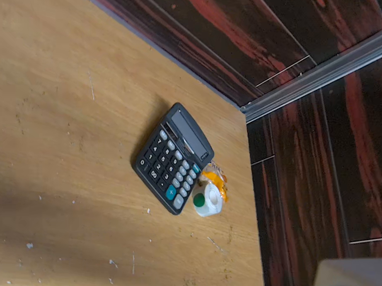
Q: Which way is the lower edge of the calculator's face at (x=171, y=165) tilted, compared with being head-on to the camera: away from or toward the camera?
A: toward
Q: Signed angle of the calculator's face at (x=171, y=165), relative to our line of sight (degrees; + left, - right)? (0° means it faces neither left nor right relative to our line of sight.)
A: -46
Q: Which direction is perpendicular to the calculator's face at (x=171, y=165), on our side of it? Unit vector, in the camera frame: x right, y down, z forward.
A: (0.73, -0.28, -0.62)
